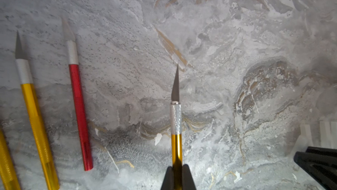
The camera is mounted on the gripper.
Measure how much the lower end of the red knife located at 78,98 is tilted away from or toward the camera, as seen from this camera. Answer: 0 degrees
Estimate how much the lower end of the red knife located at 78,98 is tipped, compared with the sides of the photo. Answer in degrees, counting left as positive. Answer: -8
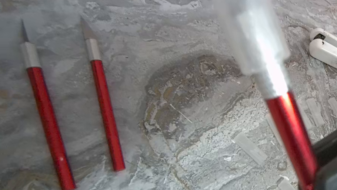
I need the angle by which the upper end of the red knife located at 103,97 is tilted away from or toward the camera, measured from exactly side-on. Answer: away from the camera by 23 degrees
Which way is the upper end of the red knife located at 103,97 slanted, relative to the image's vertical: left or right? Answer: left
